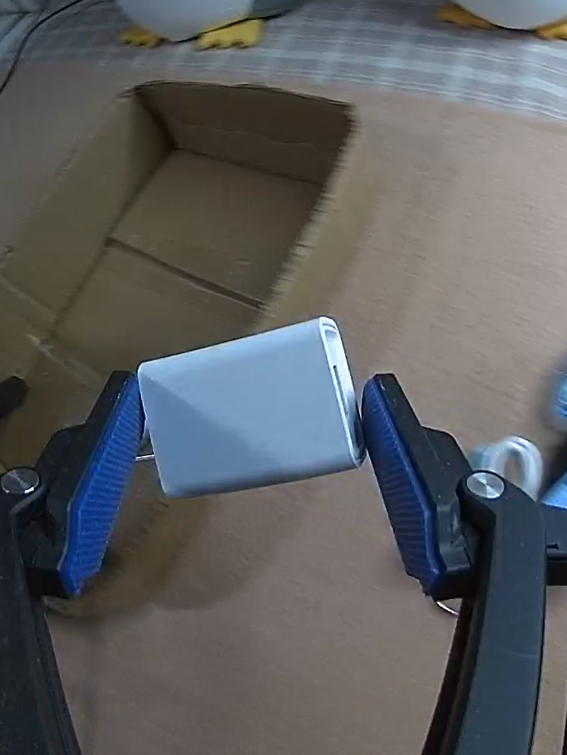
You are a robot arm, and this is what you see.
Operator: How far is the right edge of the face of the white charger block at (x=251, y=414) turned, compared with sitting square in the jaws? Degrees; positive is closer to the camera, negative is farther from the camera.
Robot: 12
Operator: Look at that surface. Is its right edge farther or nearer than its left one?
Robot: nearer
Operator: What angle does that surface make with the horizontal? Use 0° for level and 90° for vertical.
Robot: 17°
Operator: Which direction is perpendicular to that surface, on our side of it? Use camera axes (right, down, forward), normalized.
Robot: [-0.14, -0.03, -0.99]
